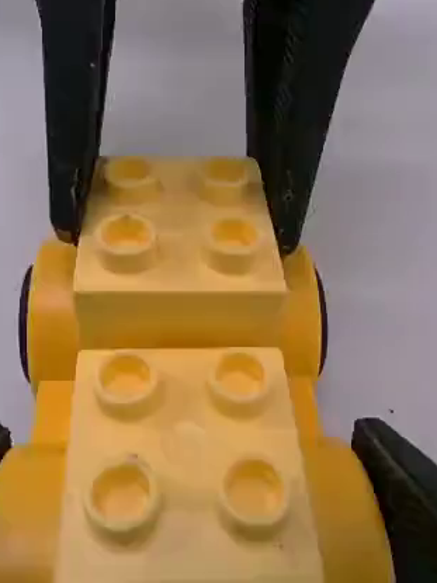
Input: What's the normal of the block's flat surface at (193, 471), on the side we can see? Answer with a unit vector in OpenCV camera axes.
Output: [0.07, -0.66, -0.75]
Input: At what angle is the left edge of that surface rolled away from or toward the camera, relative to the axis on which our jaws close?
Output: toward by 2 deg
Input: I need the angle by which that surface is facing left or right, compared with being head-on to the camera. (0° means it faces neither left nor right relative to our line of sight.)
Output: right by 2 deg
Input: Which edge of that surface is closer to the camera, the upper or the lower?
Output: lower
